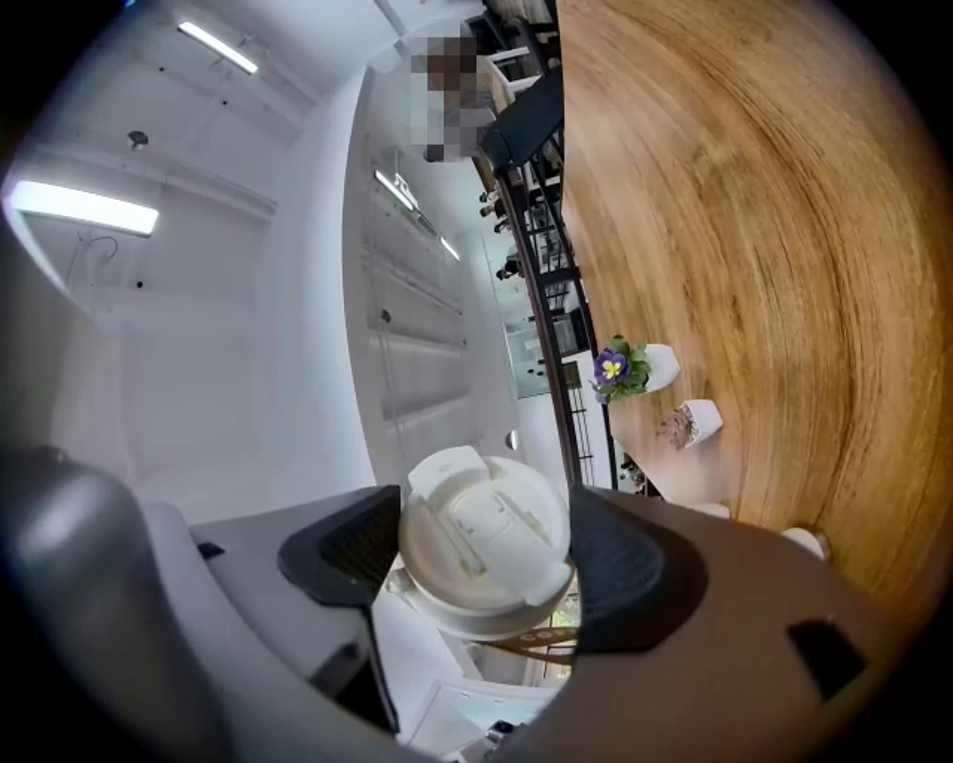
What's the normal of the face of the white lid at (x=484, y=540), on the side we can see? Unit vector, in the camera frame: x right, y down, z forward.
[-0.07, -0.51, -0.86]
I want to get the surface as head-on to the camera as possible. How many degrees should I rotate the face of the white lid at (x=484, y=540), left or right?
Turn it right by 2°.
